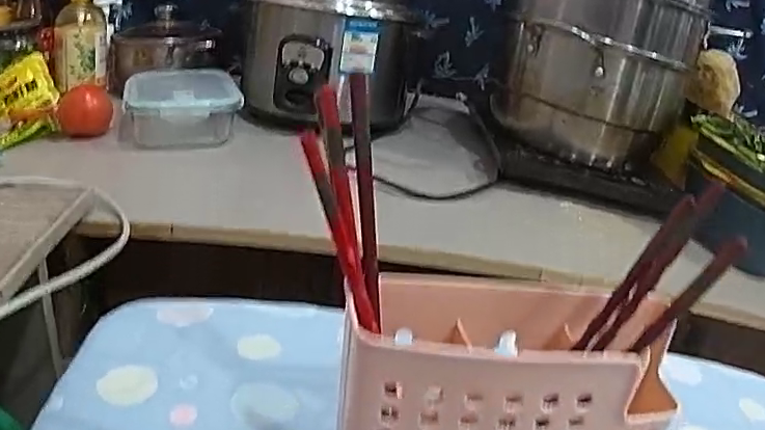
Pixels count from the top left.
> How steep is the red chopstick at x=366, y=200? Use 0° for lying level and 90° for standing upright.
75 degrees
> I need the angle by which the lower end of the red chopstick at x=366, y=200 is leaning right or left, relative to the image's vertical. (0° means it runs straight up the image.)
4 degrees right
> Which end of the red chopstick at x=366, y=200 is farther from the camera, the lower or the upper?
lower
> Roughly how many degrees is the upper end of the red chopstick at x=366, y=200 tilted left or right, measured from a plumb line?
10 degrees left
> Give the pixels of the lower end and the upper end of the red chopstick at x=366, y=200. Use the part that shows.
x=374, y=330 and x=357, y=72
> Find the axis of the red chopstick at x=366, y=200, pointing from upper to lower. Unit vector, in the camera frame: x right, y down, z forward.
[0.05, 0.98, 0.19]
